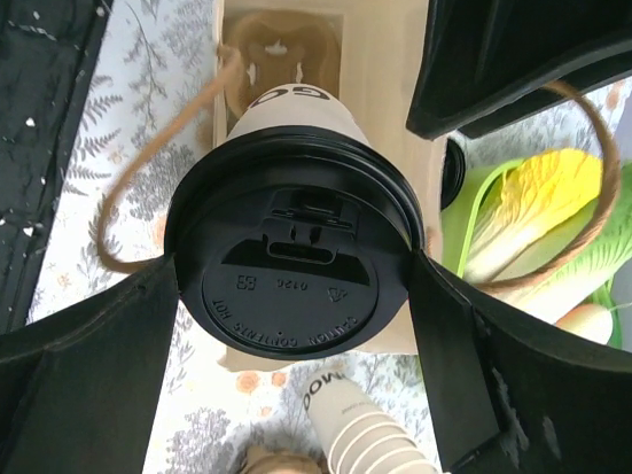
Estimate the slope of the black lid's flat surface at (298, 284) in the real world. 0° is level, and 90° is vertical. 23 deg
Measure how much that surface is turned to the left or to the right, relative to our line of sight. 2 deg right
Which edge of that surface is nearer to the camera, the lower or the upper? upper
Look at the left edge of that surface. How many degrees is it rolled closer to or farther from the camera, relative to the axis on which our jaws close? 2 deg closer
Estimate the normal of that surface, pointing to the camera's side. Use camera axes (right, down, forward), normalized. [0.06, 0.47, -0.88]
